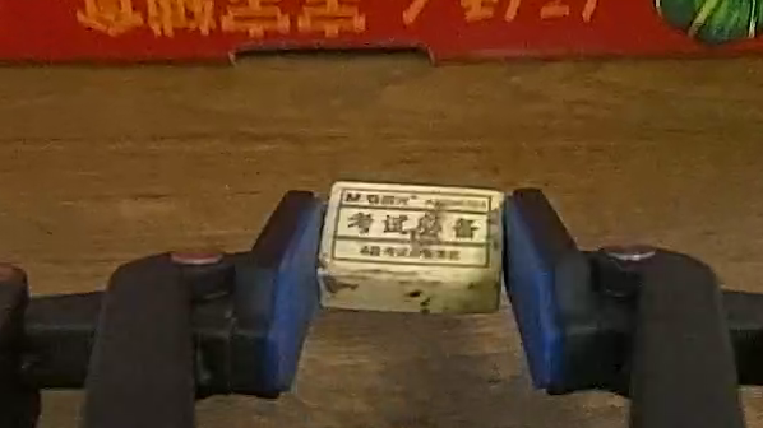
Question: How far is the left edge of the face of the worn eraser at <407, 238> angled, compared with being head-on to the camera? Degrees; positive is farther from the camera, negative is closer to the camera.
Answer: 2

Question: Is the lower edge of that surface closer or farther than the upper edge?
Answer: closer

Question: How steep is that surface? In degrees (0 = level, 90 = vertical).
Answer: 4 degrees

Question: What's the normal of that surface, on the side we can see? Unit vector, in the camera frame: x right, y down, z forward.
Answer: (-0.04, -0.69, -0.72)

